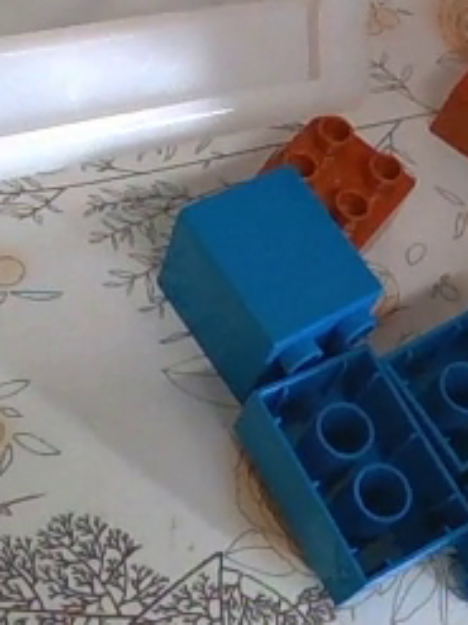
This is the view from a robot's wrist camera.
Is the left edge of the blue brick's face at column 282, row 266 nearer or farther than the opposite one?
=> nearer
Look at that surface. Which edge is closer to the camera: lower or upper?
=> lower
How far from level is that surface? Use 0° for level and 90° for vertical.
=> 1°
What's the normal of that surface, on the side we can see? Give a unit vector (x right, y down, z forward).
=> [0.21, -0.49, -0.84]
